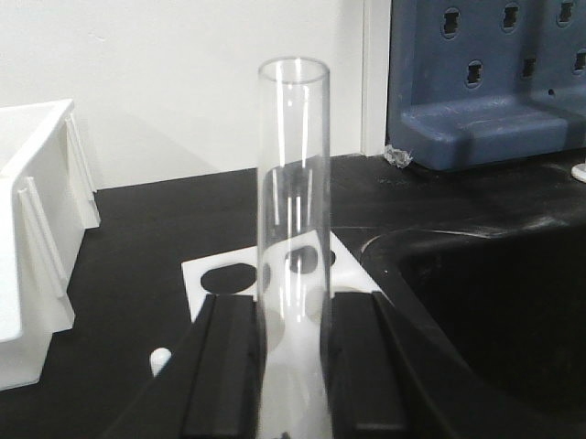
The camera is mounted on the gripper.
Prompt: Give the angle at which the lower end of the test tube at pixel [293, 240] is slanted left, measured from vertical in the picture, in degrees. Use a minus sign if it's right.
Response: 1

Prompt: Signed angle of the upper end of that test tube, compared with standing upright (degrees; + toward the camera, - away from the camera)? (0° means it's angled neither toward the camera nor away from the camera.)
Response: -21

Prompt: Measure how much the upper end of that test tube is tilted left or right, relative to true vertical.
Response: 5 deg right

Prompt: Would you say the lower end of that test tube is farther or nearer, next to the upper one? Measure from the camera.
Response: farther

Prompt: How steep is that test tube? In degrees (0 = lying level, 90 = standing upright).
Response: 68 deg

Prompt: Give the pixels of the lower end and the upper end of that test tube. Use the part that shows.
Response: [291, 438] and [295, 57]

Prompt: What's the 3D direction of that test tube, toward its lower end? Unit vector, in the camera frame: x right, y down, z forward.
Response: [-0.01, 0.99, 0.15]

